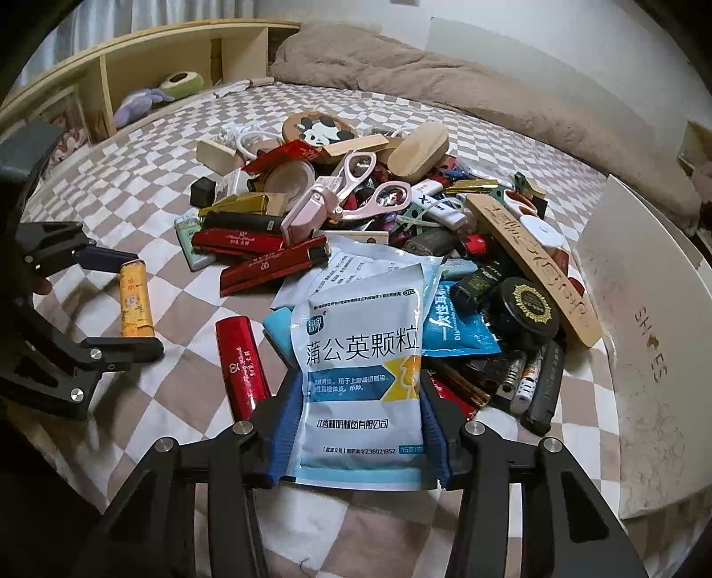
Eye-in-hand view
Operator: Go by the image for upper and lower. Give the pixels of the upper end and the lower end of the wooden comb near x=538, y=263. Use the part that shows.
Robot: x=468, y=193 and x=597, y=342
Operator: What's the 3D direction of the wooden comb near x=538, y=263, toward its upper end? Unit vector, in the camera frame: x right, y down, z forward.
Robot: (-0.42, -0.73, 0.53)
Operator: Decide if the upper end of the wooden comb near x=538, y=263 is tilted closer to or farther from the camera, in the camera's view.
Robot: farther from the camera
